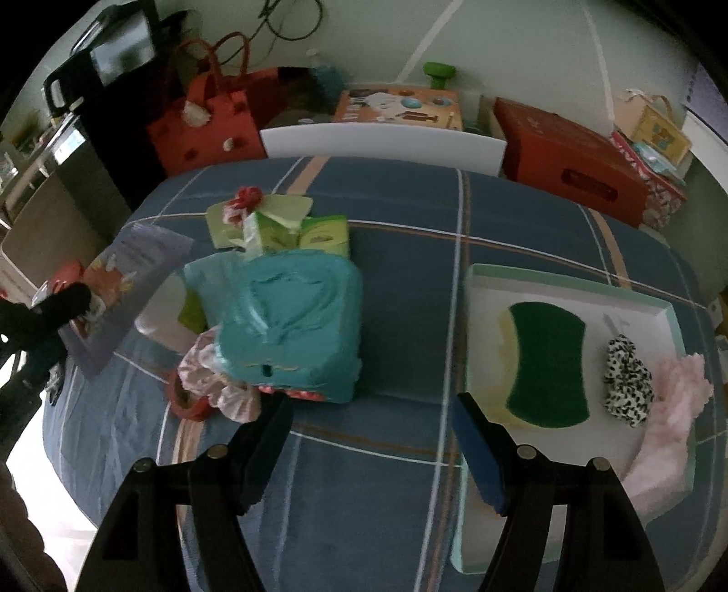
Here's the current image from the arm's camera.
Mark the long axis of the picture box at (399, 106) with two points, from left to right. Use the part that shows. (332, 108) and (465, 111)
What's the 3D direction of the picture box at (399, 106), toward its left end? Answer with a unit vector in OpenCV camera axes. (-0.98, -0.10, 0.18)
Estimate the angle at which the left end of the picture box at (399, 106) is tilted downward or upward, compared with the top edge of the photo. 2° up
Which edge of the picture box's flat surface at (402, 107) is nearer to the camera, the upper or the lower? lower
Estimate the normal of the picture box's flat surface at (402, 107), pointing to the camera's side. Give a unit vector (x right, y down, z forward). (-0.15, -0.29, -0.95)
